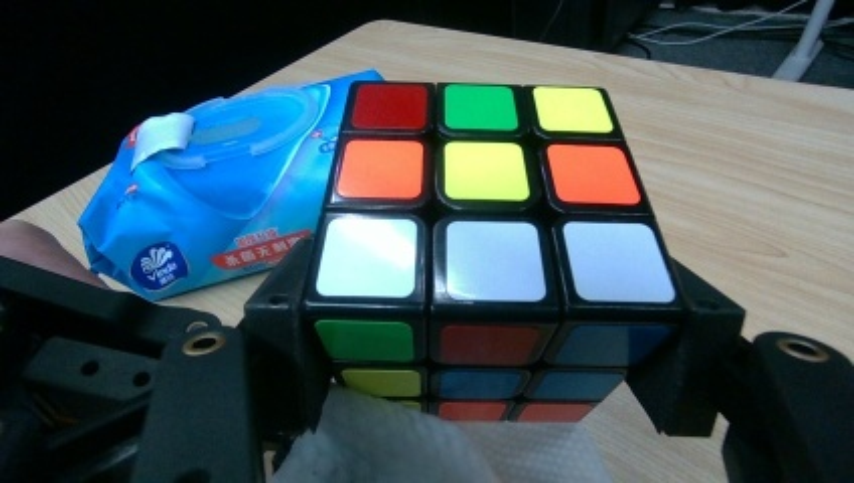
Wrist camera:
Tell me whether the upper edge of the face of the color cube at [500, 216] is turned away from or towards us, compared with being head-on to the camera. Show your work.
Normal (right, down, forward): (0.01, -0.56, -0.83)
Result: Away from us.
